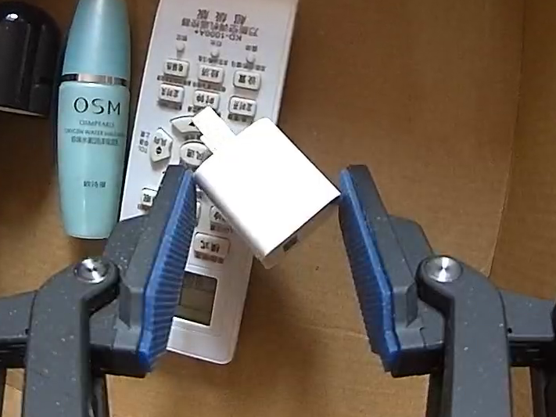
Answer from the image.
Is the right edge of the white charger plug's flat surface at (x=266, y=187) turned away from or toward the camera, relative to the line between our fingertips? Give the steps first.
Normal (right, down, forward): (-0.12, -0.20, -0.97)
Line between the fingertips: (1.00, 0.00, 0.02)
Result: toward
